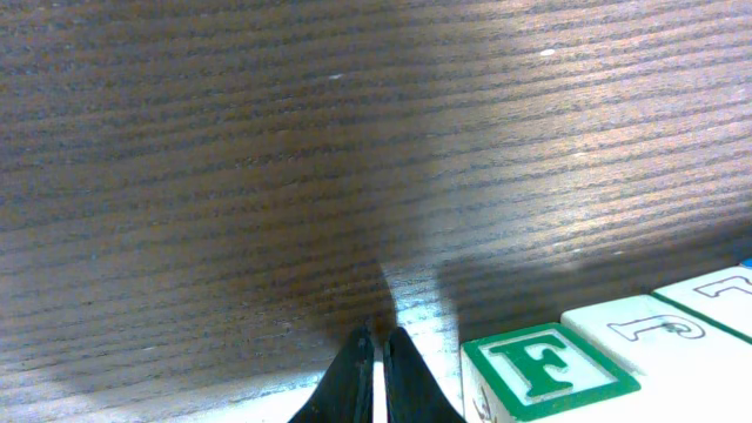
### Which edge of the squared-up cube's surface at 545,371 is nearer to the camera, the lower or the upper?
Lower.

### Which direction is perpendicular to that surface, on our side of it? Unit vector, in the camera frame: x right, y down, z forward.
[-0.12, -0.95, -0.29]

